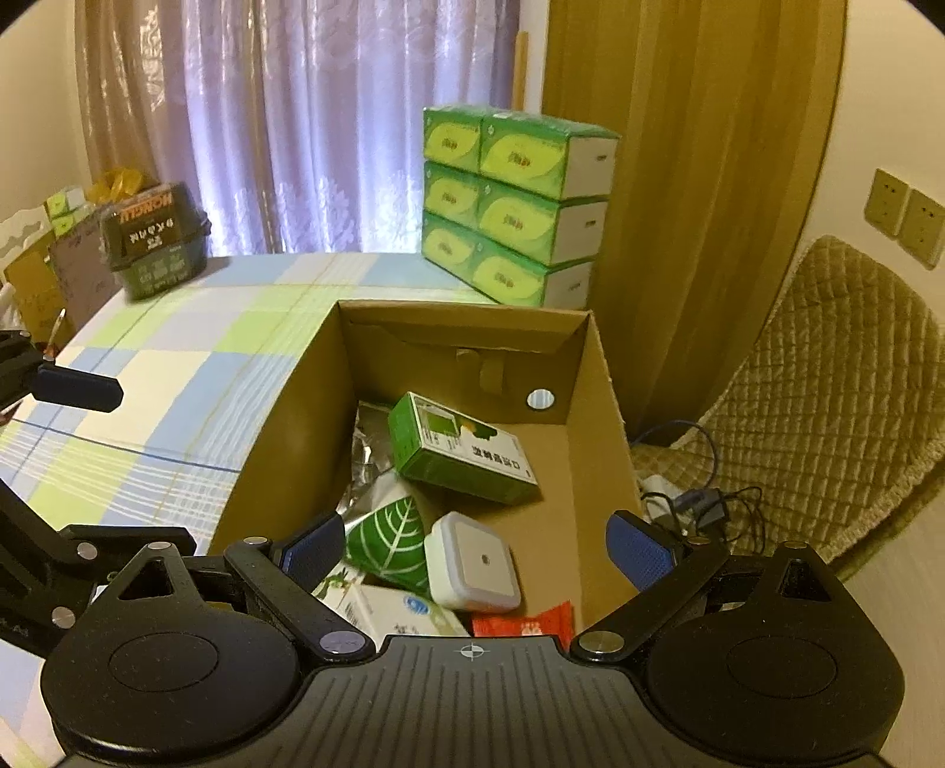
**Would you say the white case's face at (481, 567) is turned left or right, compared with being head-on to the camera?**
right

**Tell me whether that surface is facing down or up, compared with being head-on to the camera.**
up

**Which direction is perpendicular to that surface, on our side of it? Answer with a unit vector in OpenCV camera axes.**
(0.71, -0.60, -0.36)

